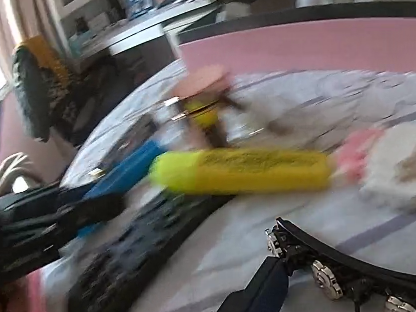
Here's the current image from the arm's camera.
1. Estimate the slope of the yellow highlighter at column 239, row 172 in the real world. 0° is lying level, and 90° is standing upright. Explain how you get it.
Ends: right column 331, row 171; left column 149, row 173
Axis, left to right (right, down, forward): (0.93, -0.01, -0.37)
Up: (-0.45, -0.74, -0.51)
Result: 12°
